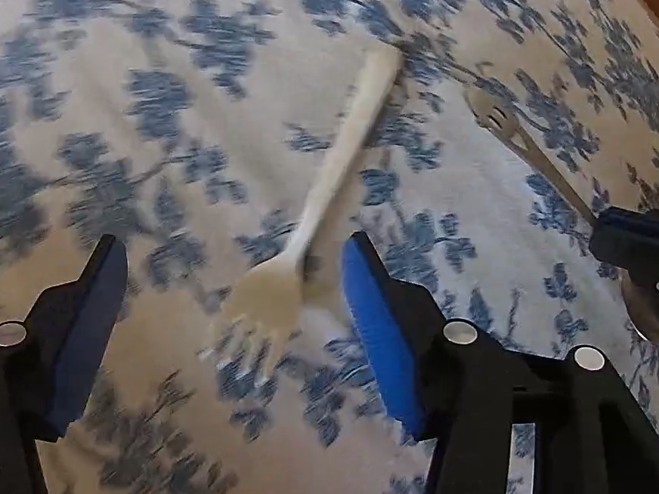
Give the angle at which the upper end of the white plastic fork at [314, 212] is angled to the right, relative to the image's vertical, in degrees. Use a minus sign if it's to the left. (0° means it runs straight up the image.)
26
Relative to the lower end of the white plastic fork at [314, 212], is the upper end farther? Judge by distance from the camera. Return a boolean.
True
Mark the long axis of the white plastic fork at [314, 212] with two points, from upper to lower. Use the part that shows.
[390, 45] and [228, 373]
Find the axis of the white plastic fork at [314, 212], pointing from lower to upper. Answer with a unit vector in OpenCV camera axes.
x=0.40, y=-0.86, z=0.31
